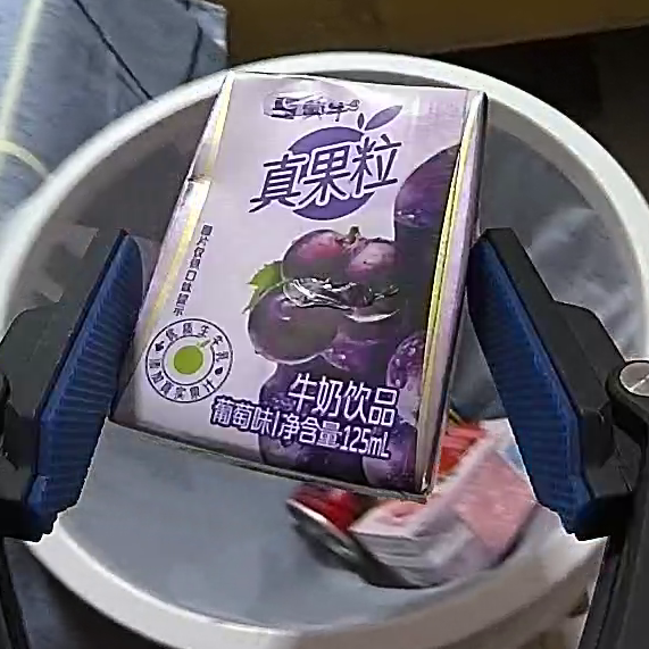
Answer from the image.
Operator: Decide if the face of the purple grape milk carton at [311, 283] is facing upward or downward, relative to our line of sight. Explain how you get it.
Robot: Normal (right, down, forward): (-0.17, -0.31, -0.94)
Result: Upward
